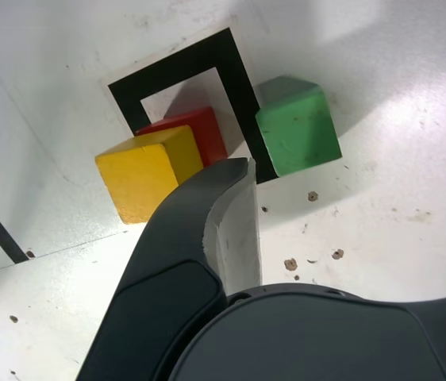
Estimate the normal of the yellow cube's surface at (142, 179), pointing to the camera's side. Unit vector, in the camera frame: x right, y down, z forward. [-0.23, 0.38, -0.89]
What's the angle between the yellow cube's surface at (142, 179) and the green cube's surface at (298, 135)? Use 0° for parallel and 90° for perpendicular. 2 degrees.
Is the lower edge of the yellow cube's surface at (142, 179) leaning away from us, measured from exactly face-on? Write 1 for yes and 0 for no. 1
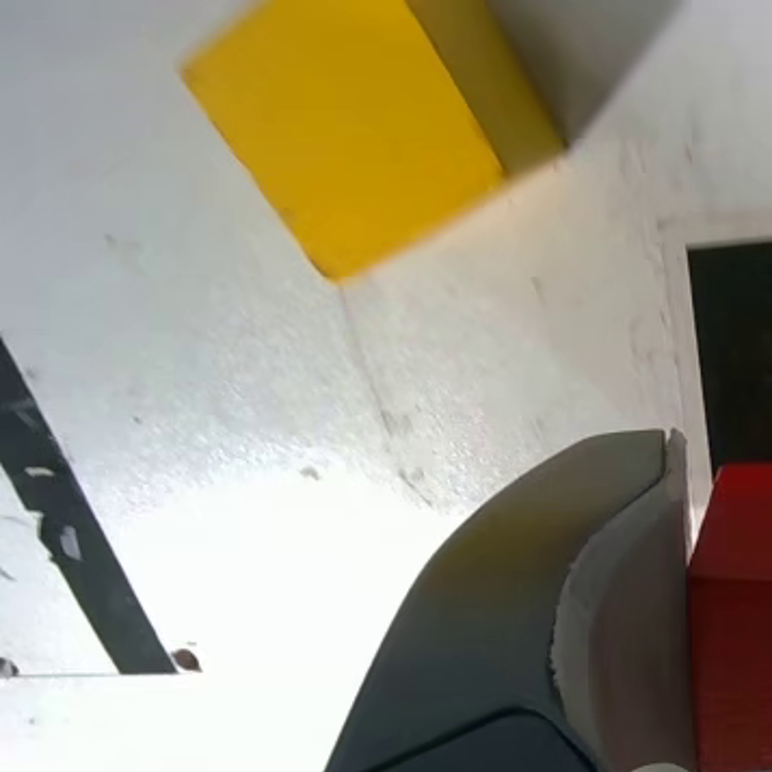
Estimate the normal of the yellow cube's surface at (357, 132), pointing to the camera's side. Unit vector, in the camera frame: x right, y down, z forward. [-0.41, 0.36, -0.84]
